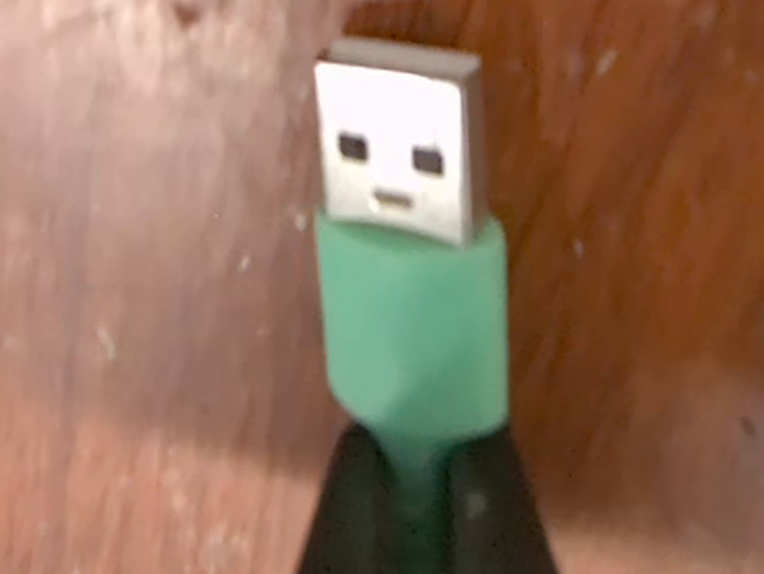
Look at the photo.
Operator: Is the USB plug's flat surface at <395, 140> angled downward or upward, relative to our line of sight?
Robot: downward
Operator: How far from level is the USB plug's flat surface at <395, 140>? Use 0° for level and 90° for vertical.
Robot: 8 degrees
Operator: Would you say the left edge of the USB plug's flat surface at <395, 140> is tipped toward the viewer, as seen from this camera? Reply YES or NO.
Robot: NO
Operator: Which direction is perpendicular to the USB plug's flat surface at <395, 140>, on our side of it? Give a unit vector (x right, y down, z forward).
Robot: (-0.32, 0.60, -0.74)
